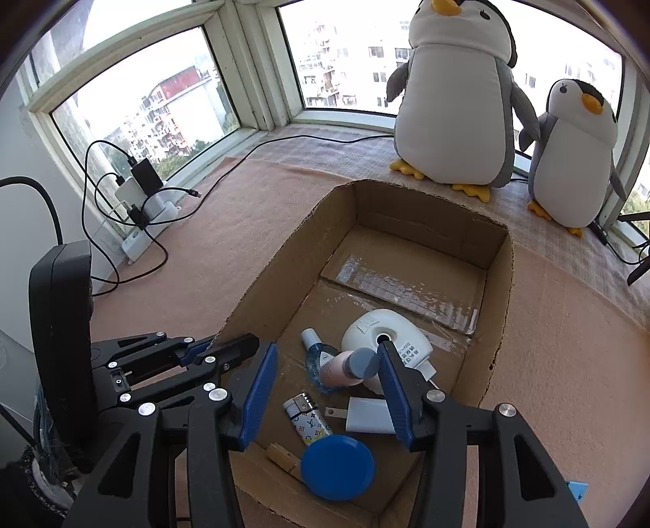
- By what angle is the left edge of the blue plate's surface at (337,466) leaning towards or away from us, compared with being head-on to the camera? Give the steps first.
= Normal (right, down, forward): x=-0.16, y=-0.59, z=-0.79
Result: 7 deg away
